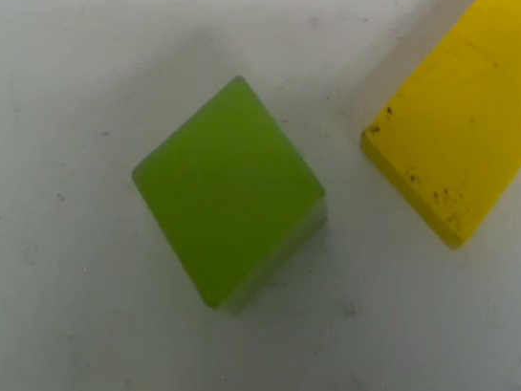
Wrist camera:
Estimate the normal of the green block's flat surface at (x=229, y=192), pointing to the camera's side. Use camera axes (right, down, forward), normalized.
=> x=-0.10, y=-0.19, z=-0.98
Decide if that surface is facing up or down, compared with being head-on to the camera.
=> Up
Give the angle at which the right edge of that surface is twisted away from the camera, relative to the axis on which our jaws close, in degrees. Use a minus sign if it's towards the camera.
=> -3
